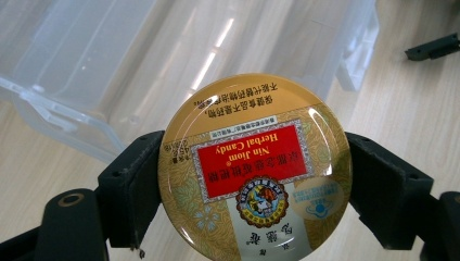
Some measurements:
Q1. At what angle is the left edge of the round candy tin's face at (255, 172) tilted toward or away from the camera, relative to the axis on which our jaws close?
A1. 0°

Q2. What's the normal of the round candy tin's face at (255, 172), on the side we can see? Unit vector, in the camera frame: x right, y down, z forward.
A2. (0.00, -0.05, -1.00)

